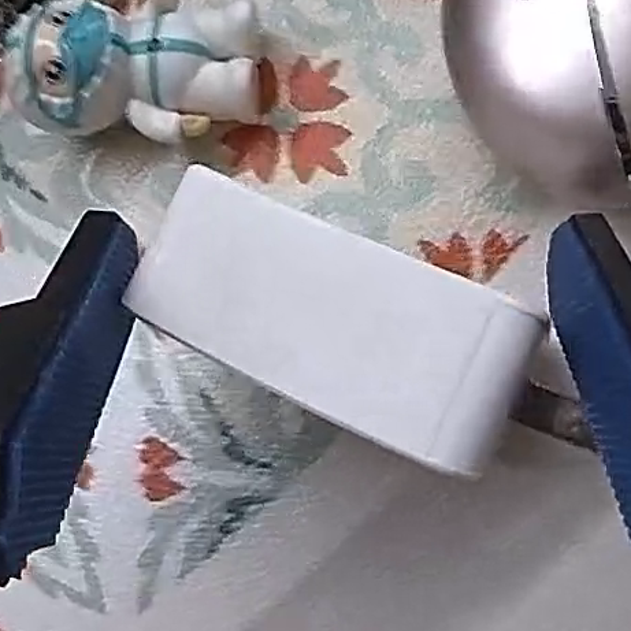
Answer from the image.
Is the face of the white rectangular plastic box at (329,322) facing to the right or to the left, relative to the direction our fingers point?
Left.
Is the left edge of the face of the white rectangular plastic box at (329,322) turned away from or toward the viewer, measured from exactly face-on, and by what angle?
19° away.
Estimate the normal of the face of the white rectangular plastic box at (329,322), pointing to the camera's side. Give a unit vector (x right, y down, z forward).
x=-0.35, y=-0.04, z=-0.94
